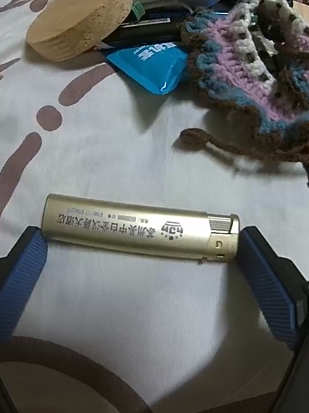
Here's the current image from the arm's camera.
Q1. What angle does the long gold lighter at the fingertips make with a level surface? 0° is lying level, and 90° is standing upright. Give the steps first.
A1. Ends: left (42, 213); right (238, 242)
Axis, right to left (right, down, forward): (-0.99, -0.14, -0.02)
Up: (0.06, -0.30, -0.95)
Result: 0°

